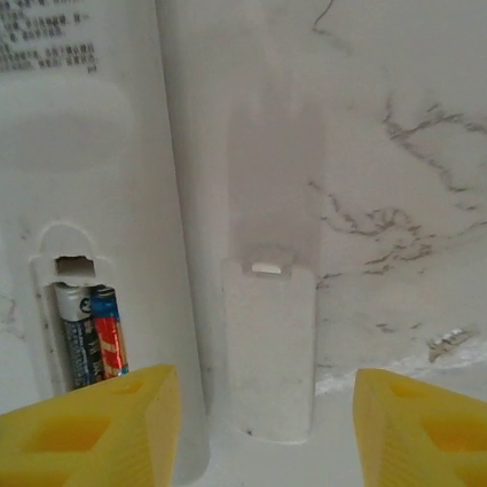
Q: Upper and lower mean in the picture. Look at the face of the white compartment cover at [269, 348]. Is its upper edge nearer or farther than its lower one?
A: Nearer
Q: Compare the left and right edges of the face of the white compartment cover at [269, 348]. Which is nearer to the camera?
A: The right edge
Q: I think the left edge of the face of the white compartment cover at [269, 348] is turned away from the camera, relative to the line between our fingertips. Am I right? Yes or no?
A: Yes
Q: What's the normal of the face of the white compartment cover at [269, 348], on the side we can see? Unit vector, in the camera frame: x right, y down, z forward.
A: [-0.26, 0.33, -0.91]
